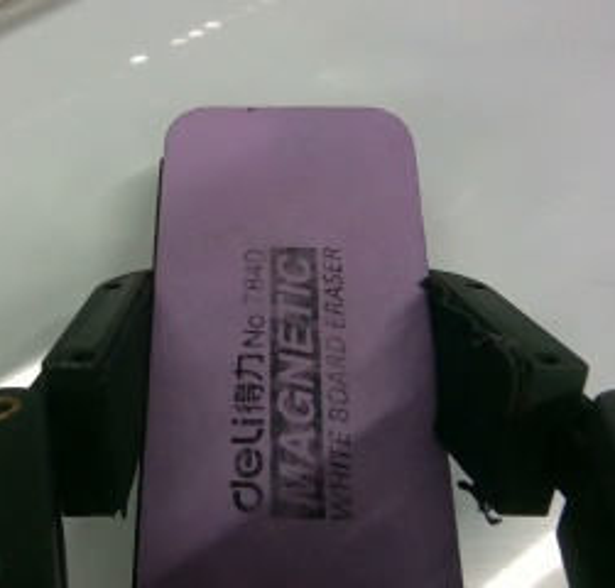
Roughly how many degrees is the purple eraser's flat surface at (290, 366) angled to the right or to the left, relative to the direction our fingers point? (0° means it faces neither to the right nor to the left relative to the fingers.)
0 deg
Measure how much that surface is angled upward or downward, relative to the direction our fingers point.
upward by 37 deg
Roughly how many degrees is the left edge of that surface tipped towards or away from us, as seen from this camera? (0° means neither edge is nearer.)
towards us by 5 deg
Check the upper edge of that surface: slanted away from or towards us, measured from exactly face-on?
away from us
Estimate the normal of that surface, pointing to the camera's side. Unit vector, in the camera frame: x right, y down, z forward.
x=0.12, y=-0.33, z=-0.94
